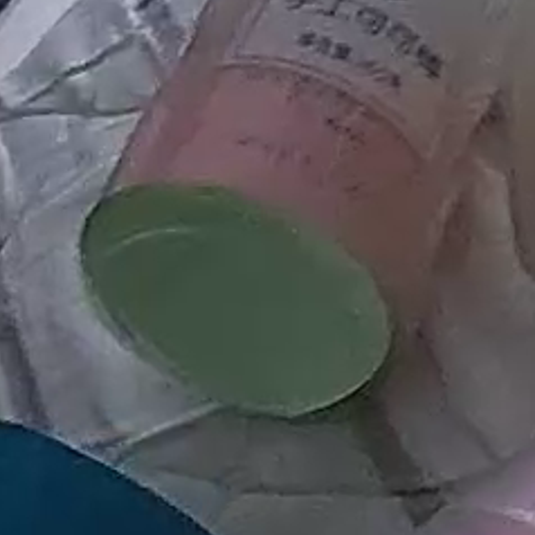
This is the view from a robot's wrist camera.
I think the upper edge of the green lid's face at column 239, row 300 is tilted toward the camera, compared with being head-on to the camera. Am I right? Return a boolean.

True

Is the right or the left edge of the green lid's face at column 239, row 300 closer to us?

Right.

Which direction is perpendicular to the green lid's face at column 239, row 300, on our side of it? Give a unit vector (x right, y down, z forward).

[-0.32, 0.69, -0.65]

